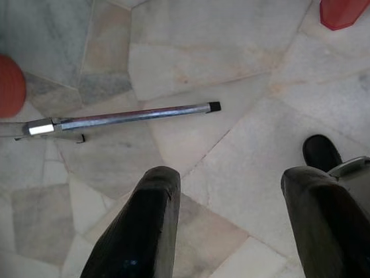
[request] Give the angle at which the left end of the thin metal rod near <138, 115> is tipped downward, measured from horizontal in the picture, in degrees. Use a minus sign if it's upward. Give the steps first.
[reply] Ends: left <55, 126>; right <211, 106>
Result: 7
